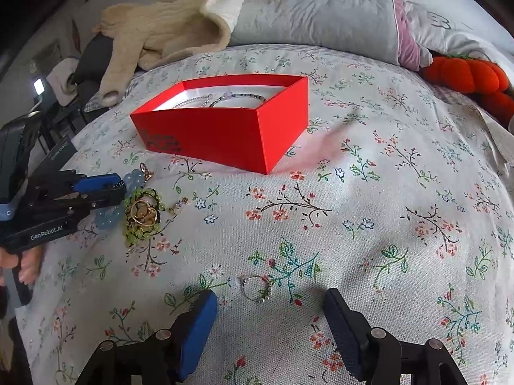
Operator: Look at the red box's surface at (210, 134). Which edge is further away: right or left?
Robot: the left edge
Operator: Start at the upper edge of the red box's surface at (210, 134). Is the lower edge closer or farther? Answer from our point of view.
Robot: farther
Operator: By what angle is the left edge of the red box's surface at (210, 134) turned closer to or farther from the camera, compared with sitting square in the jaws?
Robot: 28 degrees farther from the camera
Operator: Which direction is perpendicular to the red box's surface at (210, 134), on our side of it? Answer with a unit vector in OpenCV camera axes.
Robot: x=-0.50, y=0.68, z=-0.54
